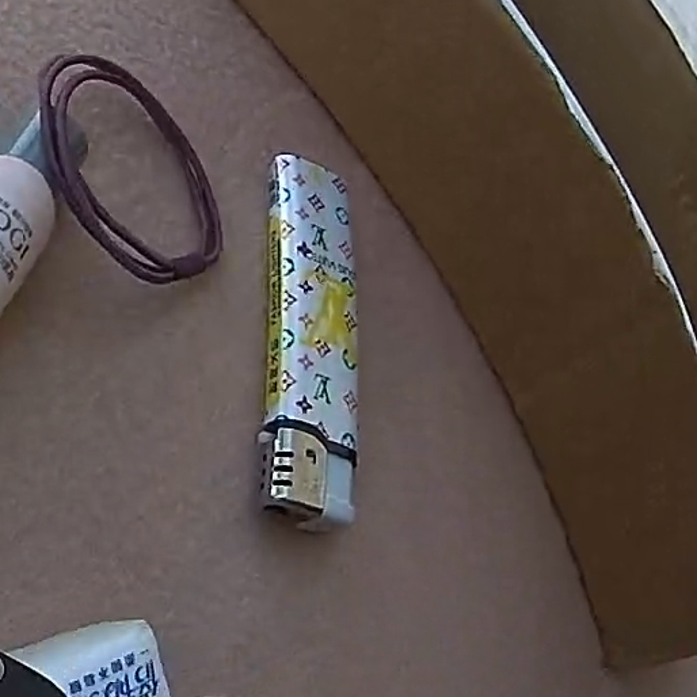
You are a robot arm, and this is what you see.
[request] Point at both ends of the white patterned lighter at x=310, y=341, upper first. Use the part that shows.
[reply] x=295, y=152 and x=304, y=530
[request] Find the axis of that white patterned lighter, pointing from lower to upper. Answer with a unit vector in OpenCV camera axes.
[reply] [-0.05, -0.89, 0.45]
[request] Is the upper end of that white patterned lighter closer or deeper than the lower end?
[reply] Deeper.
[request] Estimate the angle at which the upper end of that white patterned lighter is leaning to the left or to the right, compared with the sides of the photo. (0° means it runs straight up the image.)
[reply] To the left by 1°.
